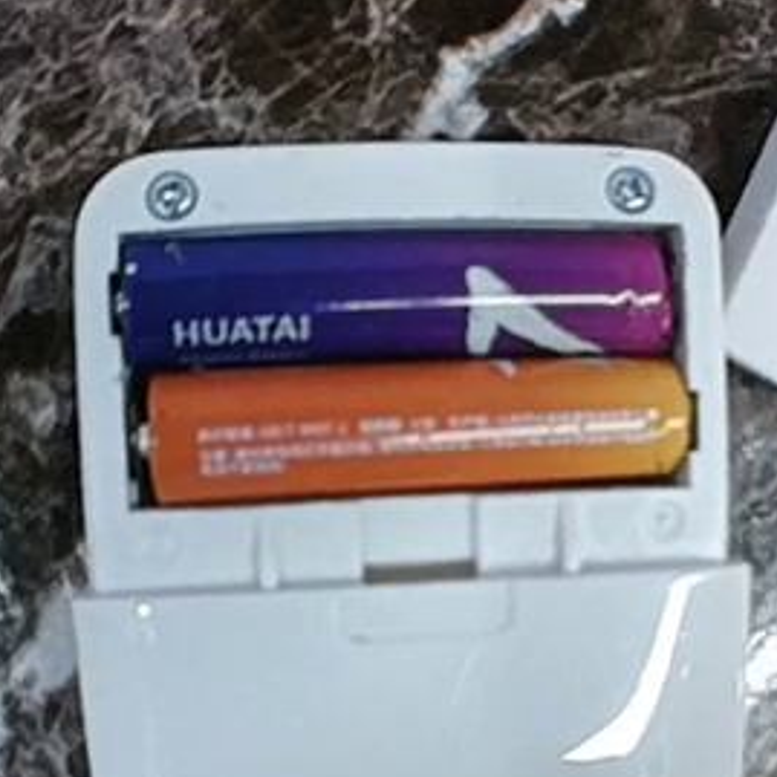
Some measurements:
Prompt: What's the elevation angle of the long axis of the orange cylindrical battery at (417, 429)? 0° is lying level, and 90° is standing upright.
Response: 0°

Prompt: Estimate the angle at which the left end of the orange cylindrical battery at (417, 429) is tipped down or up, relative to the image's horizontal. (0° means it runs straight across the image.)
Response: down by 4°

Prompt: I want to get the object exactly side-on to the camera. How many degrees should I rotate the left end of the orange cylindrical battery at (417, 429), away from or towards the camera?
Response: turn it away from the camera by 7°

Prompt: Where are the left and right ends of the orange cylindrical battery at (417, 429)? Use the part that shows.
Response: (143, 450) and (692, 414)

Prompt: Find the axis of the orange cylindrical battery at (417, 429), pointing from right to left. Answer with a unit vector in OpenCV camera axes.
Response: [-0.99, 0.06, -0.09]

